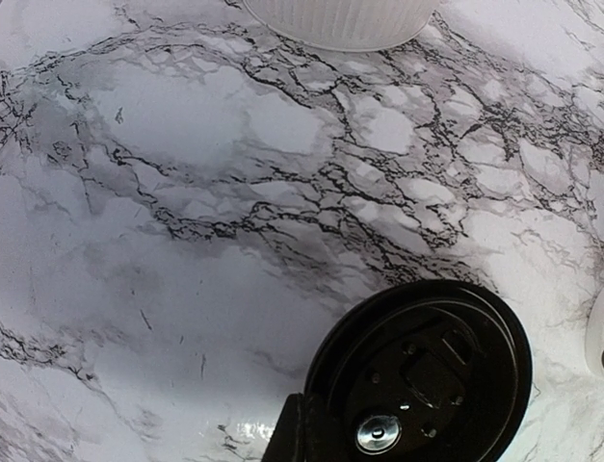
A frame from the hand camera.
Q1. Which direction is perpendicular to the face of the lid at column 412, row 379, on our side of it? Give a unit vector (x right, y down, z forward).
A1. x=0.01, y=0.01, z=-1.00

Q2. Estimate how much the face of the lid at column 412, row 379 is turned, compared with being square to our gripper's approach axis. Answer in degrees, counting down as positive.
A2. -23

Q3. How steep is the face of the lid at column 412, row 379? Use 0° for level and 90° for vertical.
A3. 6 deg

